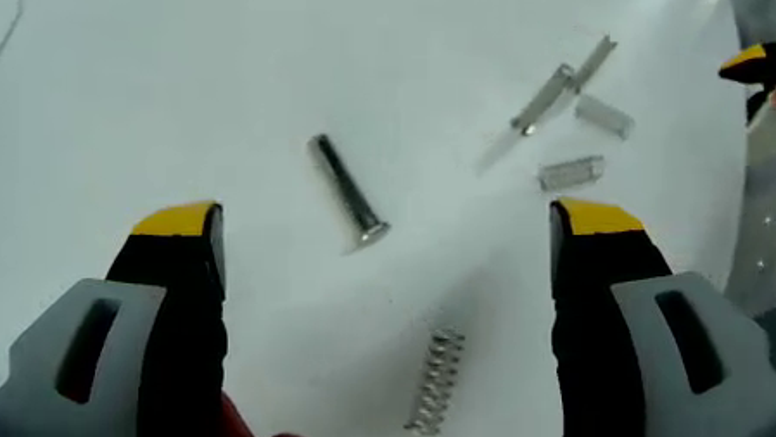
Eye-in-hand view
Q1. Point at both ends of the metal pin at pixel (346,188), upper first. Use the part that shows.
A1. (317,135) and (377,239)

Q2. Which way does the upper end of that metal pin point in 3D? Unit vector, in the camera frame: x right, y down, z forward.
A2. x=-0.51, y=-0.85, z=0.12

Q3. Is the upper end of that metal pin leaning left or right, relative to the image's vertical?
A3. Left.

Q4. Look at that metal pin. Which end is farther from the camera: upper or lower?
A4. The upper end.

